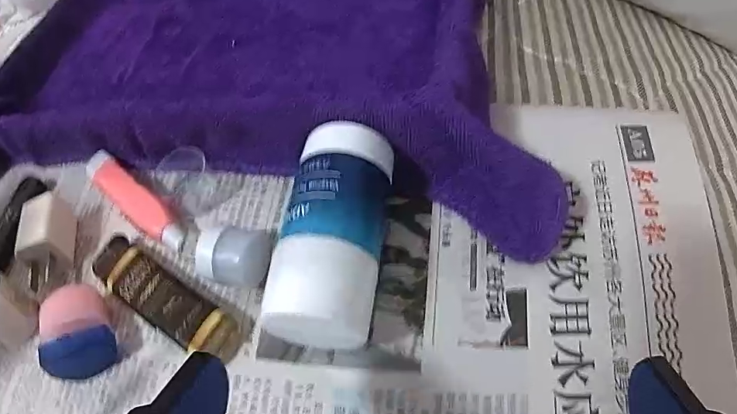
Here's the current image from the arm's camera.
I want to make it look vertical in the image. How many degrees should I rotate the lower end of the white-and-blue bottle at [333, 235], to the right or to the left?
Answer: Turn it right by 10°
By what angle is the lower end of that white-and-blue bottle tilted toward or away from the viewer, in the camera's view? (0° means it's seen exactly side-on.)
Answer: Toward by 28°
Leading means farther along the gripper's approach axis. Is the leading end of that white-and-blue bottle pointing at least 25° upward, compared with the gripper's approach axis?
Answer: Yes
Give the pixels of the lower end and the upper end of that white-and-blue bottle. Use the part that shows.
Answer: [315, 349] and [355, 122]
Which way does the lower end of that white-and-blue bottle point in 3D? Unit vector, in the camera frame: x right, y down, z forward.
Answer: (-0.13, 0.85, -0.51)
